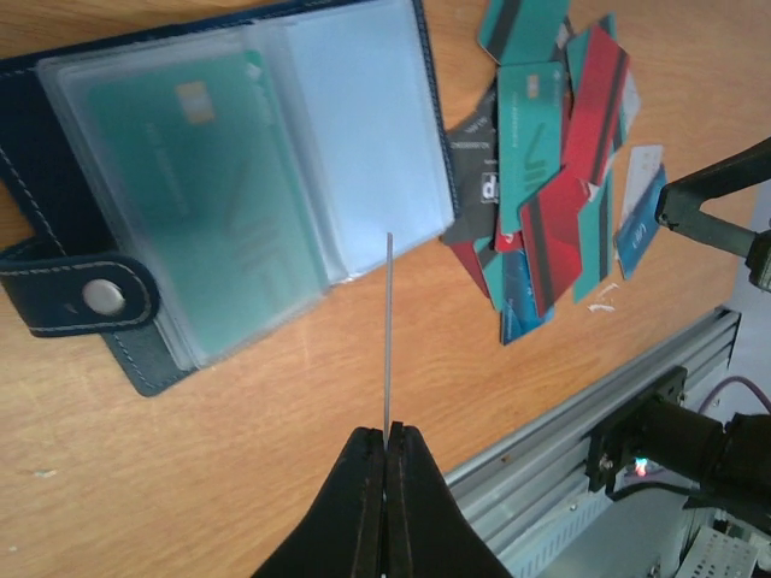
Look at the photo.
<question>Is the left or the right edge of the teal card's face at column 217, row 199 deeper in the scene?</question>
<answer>the right edge</answer>
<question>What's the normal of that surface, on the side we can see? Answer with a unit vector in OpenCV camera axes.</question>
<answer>x=0.68, y=0.23, z=-0.70</answer>
